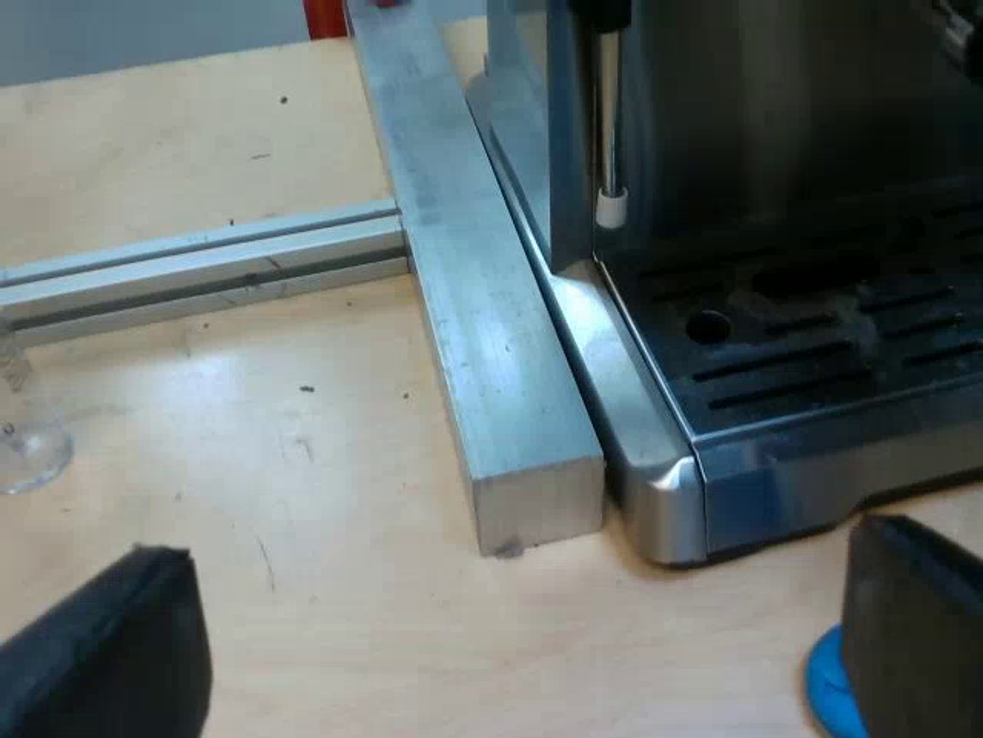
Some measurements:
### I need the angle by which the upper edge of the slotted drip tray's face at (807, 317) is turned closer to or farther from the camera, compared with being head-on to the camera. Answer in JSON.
{"direction": "farther", "degrees": 48}

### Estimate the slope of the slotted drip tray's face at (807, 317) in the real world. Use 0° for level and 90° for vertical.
1°.

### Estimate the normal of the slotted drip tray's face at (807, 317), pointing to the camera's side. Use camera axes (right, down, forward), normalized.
[-0.06, -0.70, -0.71]

